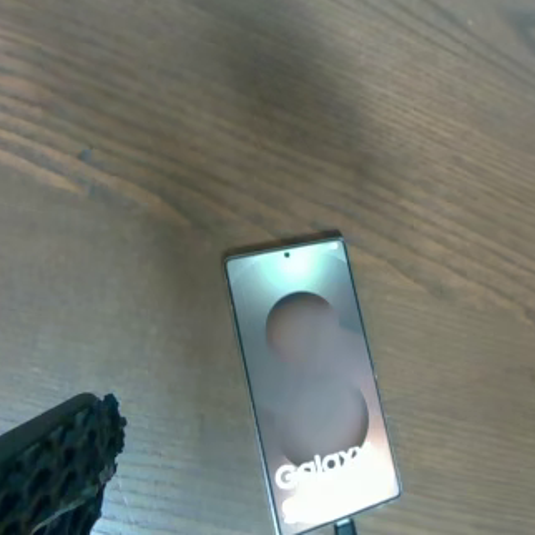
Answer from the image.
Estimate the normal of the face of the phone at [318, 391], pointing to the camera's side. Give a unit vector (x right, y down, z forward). [0.16, -0.13, -0.98]
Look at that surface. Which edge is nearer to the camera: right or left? The left edge
